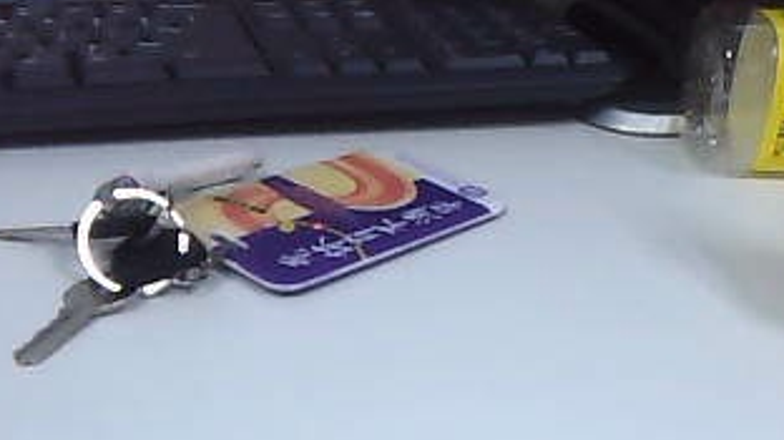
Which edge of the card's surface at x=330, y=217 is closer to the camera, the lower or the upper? the lower edge
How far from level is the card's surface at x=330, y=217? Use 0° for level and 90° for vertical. 2 degrees
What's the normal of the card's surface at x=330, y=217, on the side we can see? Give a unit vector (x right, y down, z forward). x=0.07, y=-0.91, z=-0.42
